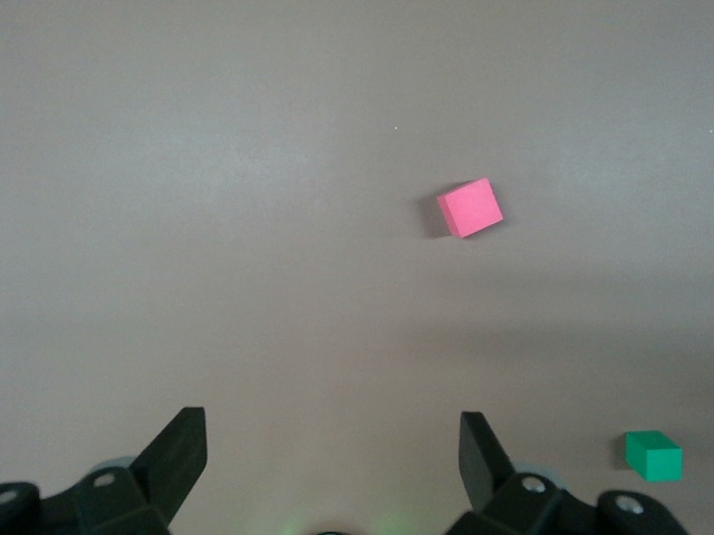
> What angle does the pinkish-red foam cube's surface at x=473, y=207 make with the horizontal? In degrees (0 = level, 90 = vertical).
2 deg
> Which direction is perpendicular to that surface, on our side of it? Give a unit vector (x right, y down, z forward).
(-0.07, 0.13, -0.99)
